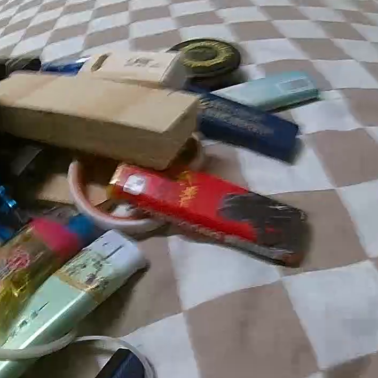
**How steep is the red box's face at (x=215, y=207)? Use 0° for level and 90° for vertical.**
9 degrees.

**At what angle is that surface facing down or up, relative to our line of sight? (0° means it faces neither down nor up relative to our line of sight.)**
Up by 29 degrees.

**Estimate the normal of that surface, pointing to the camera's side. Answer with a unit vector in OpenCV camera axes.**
(0.00, -0.53, -0.85)

